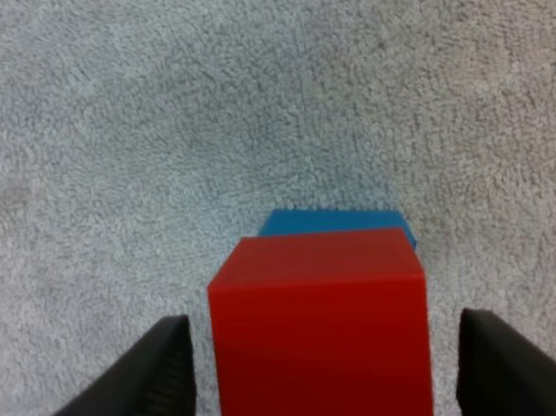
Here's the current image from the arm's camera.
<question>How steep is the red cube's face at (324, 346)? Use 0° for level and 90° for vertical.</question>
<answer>4°</answer>
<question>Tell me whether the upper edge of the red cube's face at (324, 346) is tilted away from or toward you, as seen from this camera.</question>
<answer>toward me</answer>
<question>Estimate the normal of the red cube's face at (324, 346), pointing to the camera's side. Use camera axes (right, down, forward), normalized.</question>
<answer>[-0.04, 0.18, -0.98]</answer>
